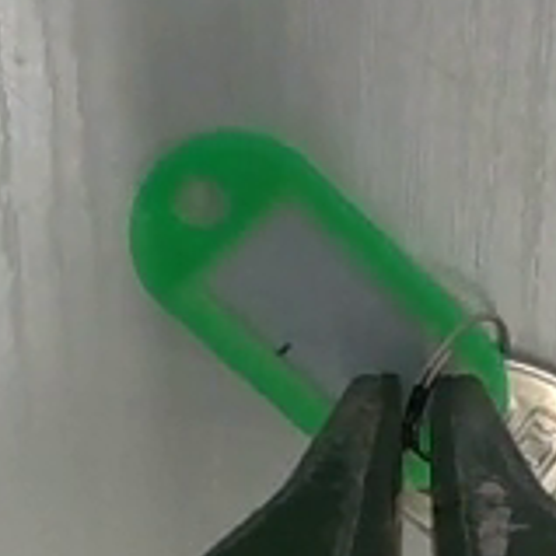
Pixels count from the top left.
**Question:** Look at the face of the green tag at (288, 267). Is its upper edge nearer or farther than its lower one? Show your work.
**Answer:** Normal (right, down, forward): (0.04, 0.34, -0.94)
Result: nearer

